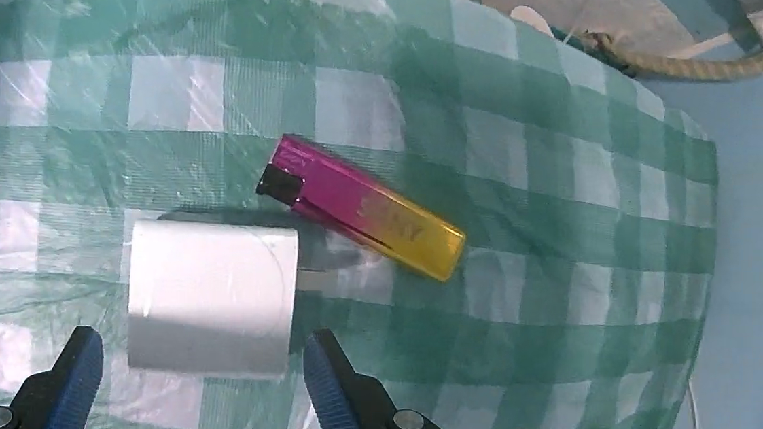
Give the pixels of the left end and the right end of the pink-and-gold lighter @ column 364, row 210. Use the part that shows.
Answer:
column 269, row 161 and column 457, row 263
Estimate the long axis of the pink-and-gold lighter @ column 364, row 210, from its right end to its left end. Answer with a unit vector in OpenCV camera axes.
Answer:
x=-0.84, y=-0.45, z=-0.30
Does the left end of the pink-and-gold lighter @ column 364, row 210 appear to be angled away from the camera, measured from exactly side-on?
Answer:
no
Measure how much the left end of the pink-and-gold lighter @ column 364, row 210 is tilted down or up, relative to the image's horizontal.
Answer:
up by 29 degrees
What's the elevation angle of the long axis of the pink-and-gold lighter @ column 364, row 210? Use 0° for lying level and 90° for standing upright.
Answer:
0 degrees
